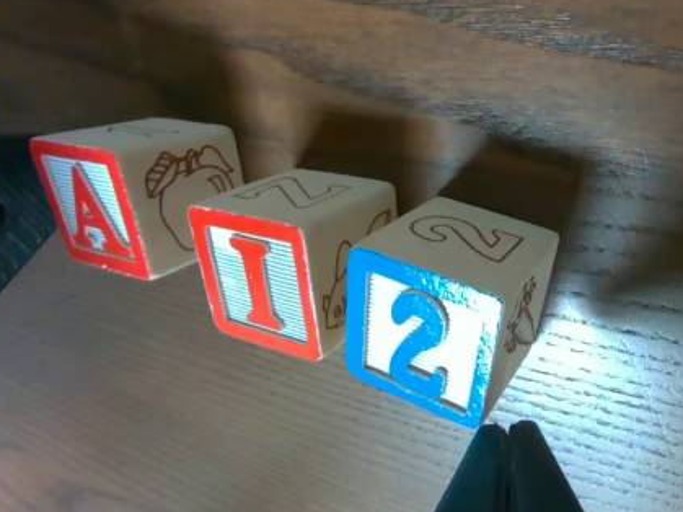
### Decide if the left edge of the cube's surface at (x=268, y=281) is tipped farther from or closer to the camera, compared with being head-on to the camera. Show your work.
Normal (right, down, forward): x=-0.59, y=0.38, z=-0.71
Result: farther

